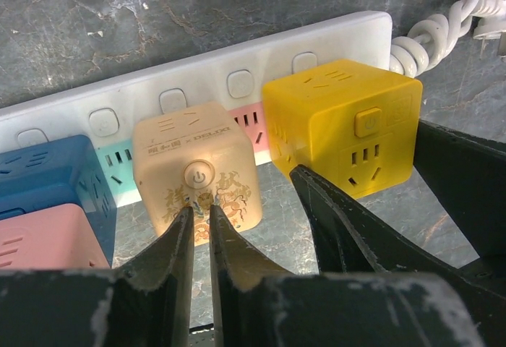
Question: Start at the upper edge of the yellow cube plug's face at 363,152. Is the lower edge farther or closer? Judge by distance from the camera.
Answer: Farther

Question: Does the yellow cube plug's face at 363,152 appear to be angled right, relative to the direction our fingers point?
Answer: Yep

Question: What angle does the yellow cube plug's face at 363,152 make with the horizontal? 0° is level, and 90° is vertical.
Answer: 2°

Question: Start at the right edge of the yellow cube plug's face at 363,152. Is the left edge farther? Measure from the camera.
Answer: Nope

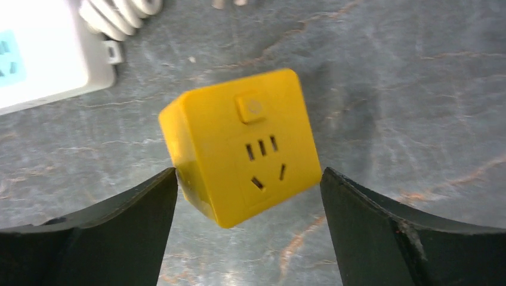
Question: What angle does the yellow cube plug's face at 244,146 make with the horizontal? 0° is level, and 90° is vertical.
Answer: 36°

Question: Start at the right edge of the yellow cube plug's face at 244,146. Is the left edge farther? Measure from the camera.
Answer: Nope

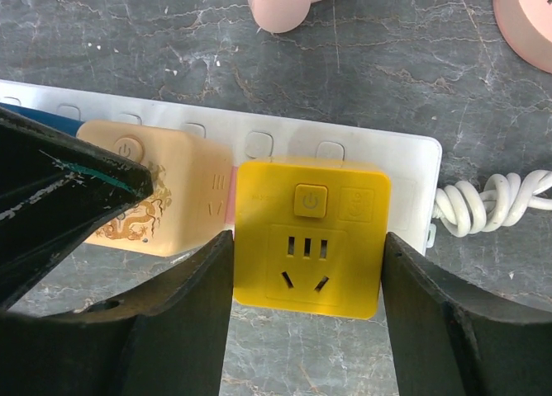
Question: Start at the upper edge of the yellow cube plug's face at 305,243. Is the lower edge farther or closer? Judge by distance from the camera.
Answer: Farther

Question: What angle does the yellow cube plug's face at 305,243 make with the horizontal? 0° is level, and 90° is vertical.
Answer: 7°

